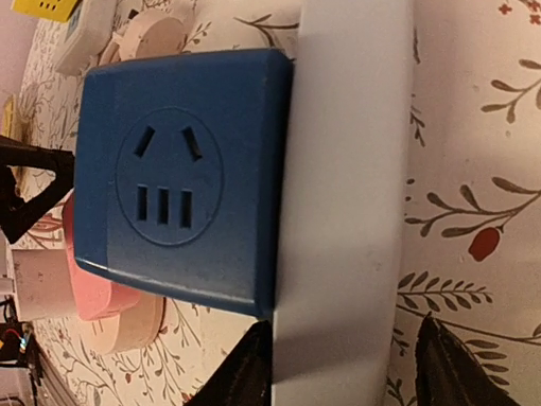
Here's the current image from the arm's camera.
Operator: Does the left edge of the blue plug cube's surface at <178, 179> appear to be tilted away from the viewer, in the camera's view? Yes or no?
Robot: Yes.
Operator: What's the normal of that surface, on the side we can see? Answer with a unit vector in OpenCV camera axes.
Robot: x=-0.32, y=0.05, z=-0.94
